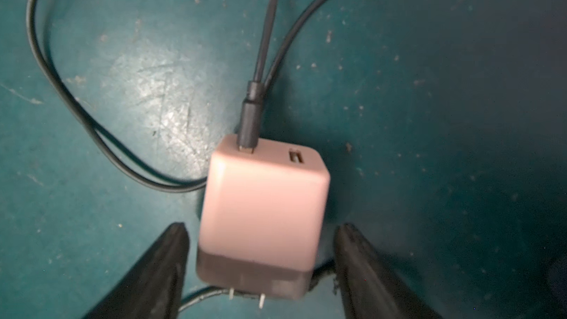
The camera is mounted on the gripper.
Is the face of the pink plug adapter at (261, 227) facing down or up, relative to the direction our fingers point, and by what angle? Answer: Up by 20°
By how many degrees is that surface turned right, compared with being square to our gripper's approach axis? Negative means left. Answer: -3
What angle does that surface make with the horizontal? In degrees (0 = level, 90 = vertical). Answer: 2°
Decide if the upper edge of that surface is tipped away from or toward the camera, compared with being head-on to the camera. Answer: Toward
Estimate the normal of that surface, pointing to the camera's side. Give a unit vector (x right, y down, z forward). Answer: x=0.07, y=0.32, z=-0.95
